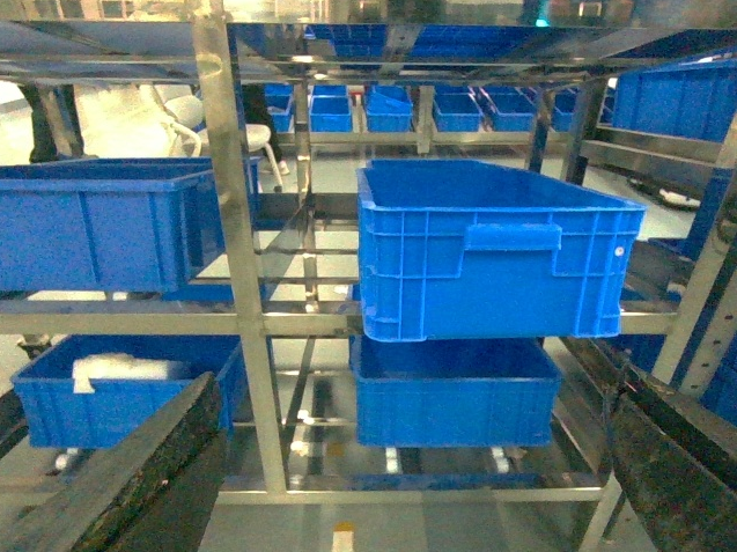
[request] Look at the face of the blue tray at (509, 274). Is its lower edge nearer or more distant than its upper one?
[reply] more distant
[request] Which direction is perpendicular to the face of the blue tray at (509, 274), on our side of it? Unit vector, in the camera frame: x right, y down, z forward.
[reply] (0.05, 0.37, -0.93)
